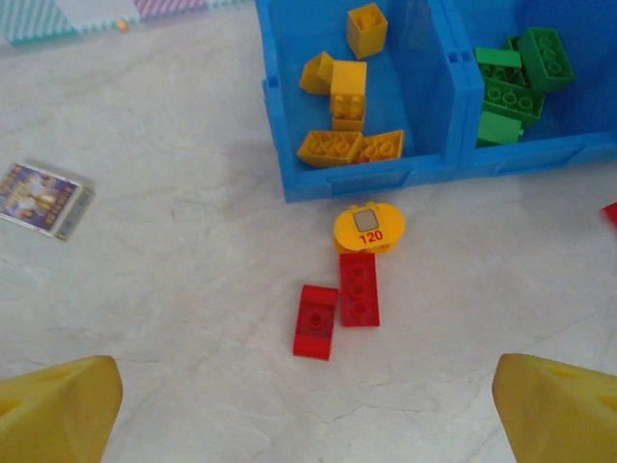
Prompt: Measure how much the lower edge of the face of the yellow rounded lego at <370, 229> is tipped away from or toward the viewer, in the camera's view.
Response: toward the viewer by 19 degrees

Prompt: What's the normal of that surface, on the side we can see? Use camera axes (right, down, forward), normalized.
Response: x=-0.04, y=-0.31, z=-0.95

